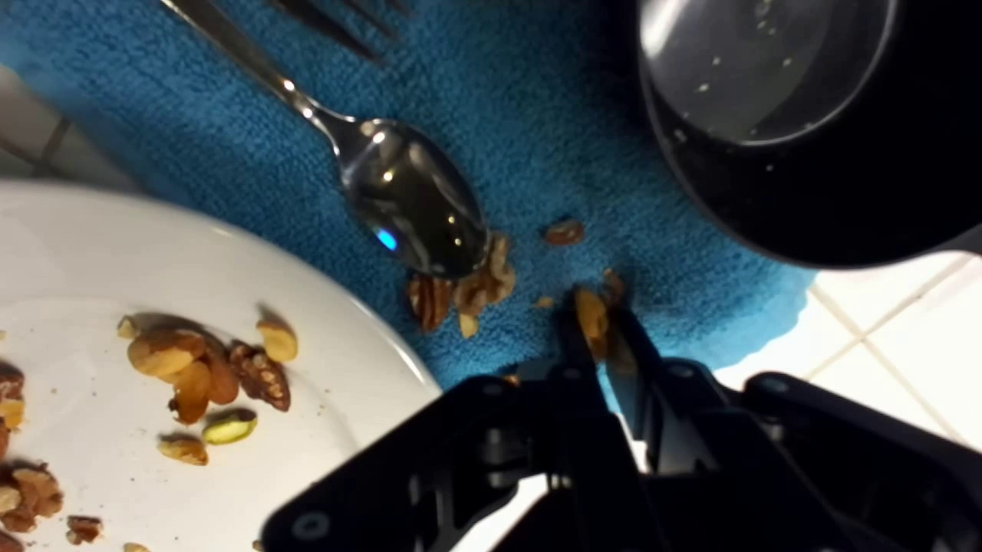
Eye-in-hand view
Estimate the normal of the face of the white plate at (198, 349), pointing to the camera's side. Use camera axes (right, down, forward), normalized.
[0.02, 0.55, -0.83]
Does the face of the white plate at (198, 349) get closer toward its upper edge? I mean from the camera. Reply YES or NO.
YES
